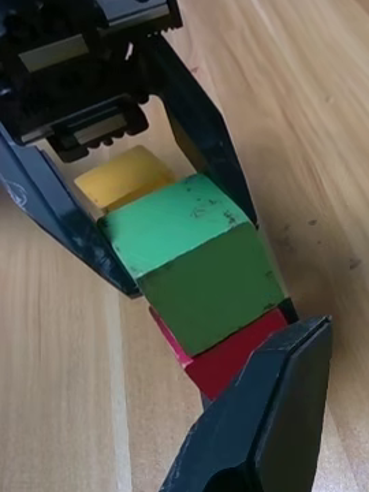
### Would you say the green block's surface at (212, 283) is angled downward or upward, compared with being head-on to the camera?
Downward.

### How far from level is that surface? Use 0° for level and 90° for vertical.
86°.

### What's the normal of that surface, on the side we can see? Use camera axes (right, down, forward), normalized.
(0.30, 0.43, -0.85)

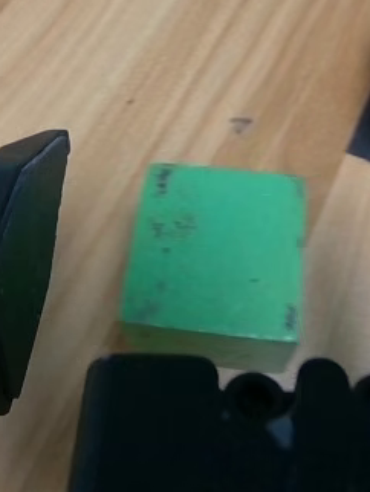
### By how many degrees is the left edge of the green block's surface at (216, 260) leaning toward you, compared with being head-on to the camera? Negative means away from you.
-1

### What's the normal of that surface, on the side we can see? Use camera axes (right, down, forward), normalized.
(-0.06, -0.35, -0.93)

